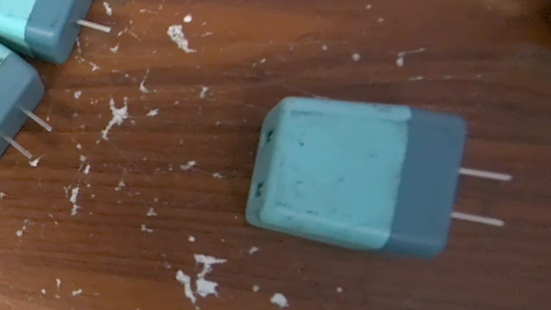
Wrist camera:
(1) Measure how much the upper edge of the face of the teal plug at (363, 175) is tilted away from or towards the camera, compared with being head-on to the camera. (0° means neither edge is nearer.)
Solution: away from the camera by 8°
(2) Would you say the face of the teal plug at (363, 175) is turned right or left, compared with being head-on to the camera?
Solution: right
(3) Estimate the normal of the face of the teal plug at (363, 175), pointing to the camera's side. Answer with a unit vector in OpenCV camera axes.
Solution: (0.28, -0.16, -0.95)
